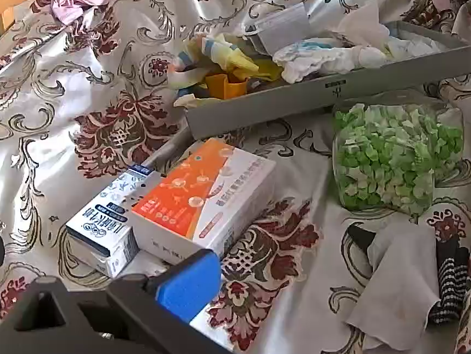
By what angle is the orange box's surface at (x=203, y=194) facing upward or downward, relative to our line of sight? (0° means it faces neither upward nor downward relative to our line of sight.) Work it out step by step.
Normal (right, down, forward): [0.04, -0.77, -0.63]
Result: 48° up
